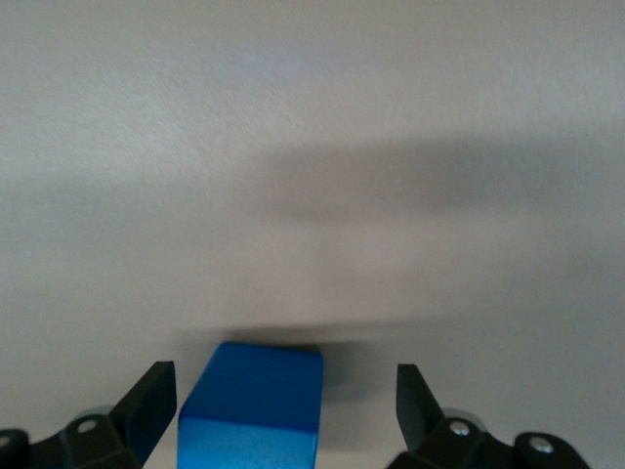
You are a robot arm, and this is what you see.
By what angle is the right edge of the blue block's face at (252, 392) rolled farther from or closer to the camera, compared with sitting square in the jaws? 7° farther
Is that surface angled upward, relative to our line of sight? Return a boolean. true
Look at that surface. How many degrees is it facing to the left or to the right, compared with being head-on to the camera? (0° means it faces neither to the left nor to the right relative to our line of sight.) 5° right
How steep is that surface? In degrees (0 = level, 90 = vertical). 90°
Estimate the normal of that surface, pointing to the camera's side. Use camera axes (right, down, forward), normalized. (0.11, -0.96, -0.24)
